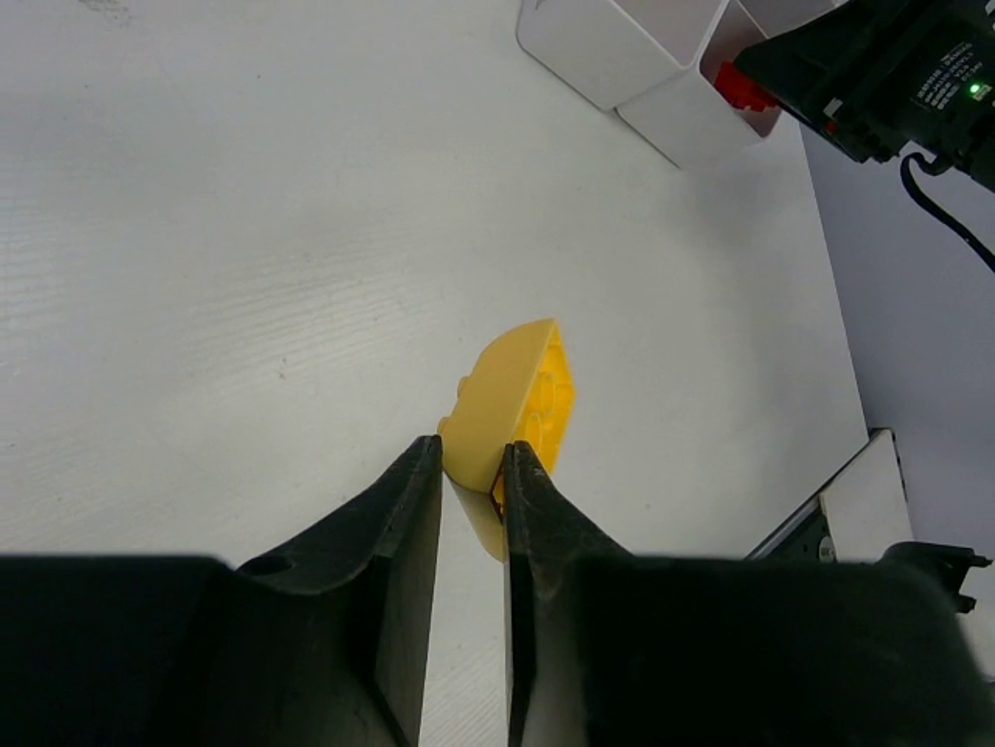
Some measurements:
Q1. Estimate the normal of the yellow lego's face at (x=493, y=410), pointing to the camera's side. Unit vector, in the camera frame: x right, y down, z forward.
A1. (-0.31, -0.71, -0.63)

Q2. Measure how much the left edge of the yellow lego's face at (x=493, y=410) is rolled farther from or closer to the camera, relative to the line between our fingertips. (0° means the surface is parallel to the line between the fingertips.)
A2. farther from the camera by 19 deg

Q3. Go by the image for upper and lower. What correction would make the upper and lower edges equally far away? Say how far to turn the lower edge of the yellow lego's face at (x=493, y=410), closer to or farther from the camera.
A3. turn it farther from the camera by 45 deg

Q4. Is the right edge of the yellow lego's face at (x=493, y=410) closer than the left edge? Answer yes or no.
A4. yes

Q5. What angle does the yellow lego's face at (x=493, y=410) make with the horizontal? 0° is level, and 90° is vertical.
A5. 68 deg

